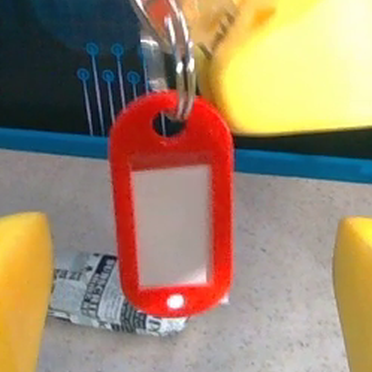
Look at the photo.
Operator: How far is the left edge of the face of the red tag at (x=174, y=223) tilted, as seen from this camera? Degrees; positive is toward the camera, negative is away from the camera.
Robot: 3
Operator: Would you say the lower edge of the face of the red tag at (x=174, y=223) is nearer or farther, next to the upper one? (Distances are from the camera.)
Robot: farther
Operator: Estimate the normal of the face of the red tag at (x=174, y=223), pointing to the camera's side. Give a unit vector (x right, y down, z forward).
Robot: x=0.07, y=0.45, z=-0.89
